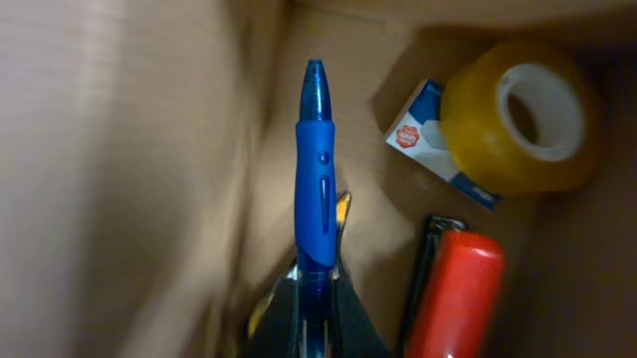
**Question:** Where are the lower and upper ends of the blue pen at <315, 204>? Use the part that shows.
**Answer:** <315, 357> and <315, 60>

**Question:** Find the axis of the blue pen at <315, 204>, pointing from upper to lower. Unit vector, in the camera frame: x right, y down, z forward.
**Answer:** x=0.00, y=1.00, z=-0.04

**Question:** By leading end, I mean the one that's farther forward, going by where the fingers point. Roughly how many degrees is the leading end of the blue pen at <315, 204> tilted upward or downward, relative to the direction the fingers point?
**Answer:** 62 degrees up

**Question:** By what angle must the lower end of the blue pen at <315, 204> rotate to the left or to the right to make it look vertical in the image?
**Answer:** 0 degrees

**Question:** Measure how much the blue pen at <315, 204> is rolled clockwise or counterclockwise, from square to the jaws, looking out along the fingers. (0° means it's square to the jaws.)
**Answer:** 1 degree CCW

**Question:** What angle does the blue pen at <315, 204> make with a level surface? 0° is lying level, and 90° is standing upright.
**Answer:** 11 degrees

